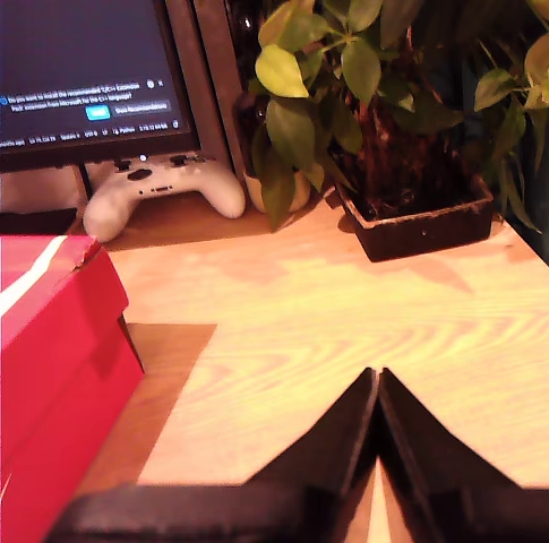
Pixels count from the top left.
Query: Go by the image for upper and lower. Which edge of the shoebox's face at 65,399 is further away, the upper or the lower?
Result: Lower
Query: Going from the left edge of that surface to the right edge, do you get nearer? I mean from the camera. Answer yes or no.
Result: No
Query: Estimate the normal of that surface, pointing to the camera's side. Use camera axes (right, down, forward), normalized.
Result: (0.96, 0.08, -0.25)
